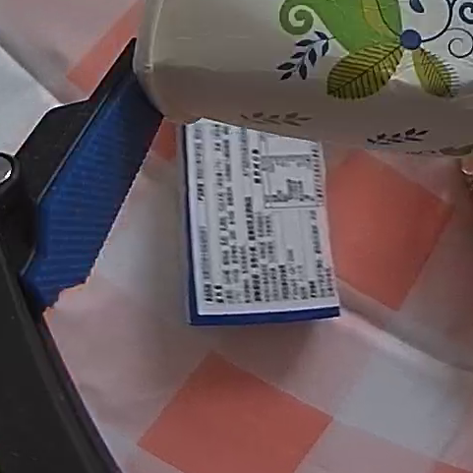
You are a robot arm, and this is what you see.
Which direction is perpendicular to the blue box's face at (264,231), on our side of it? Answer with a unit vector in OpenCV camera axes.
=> (0.15, -0.07, -0.99)
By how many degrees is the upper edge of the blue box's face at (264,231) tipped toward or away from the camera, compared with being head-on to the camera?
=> 5° away
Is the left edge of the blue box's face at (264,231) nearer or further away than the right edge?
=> nearer
